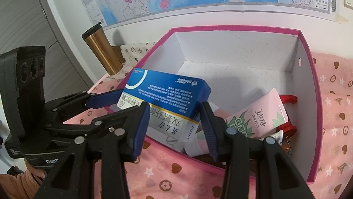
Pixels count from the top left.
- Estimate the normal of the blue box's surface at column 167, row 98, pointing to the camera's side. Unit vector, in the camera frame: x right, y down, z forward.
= [-0.48, -0.31, -0.82]
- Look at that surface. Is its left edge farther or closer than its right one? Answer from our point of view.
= Farther.
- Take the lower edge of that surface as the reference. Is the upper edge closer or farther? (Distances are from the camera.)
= Farther.
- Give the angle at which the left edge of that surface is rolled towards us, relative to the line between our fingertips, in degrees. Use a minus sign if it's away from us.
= -30
